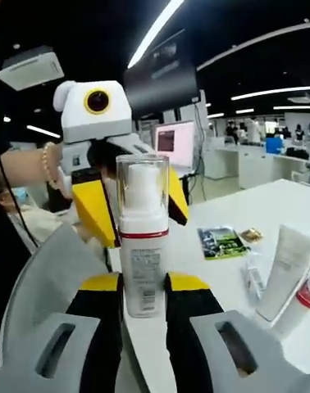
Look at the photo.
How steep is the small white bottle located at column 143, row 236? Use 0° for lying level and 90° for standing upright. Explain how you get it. Ends: upper column 143, row 155; lower column 144, row 317
Axis, lower to upper (right, down, forward): [0.01, -0.98, -0.19]
Up: [-0.11, -0.94, -0.32]
Result: 80°
